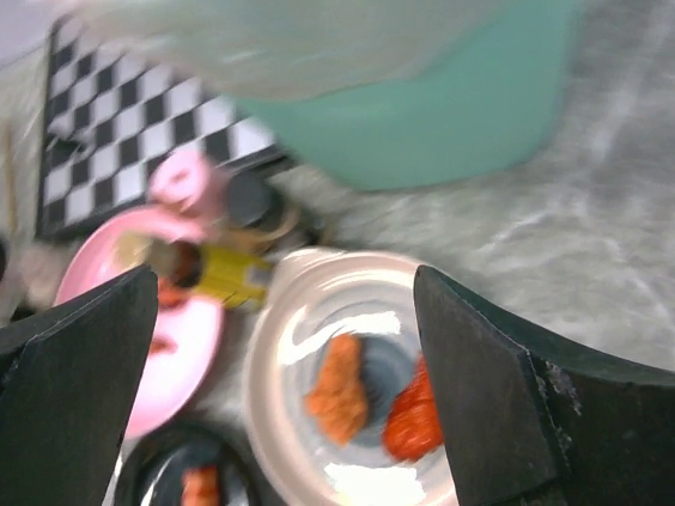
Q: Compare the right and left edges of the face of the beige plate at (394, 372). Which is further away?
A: The left edge
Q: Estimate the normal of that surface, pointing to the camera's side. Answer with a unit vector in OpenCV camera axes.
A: [-0.35, -0.18, -0.92]
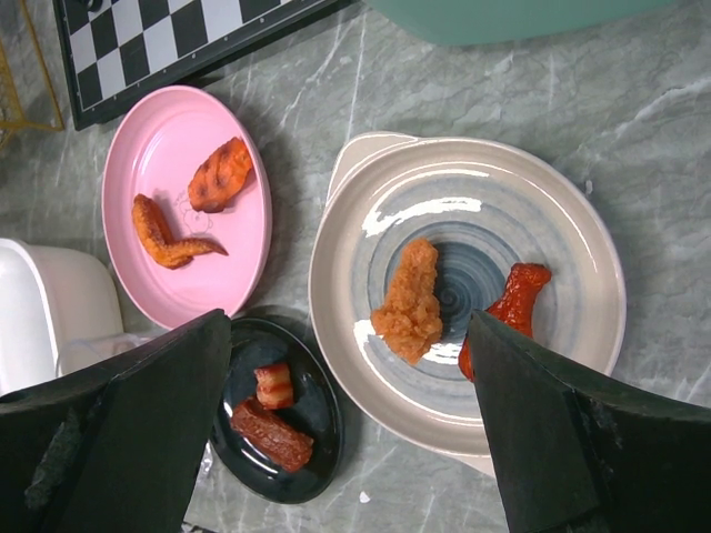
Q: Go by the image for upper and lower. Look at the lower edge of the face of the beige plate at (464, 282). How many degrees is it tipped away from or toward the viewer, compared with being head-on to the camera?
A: Away from the viewer by 9 degrees
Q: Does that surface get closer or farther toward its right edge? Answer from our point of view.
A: Closer
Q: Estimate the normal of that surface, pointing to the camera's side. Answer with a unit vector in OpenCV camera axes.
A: [-0.51, 0.12, -0.85]
